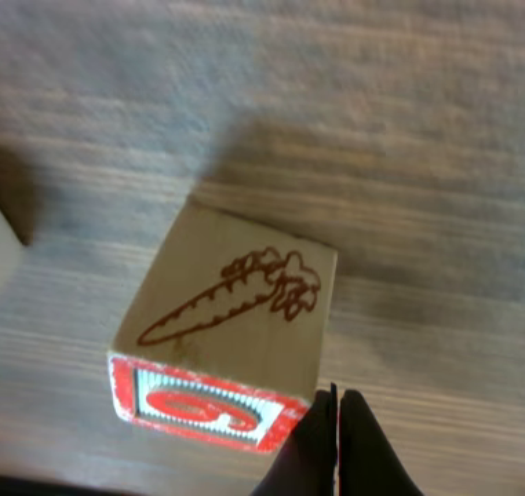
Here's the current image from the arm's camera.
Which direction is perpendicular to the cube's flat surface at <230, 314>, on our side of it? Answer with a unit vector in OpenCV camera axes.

[0.11, -0.52, -0.85]

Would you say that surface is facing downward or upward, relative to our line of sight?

Up

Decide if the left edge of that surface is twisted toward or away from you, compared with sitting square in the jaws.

Toward

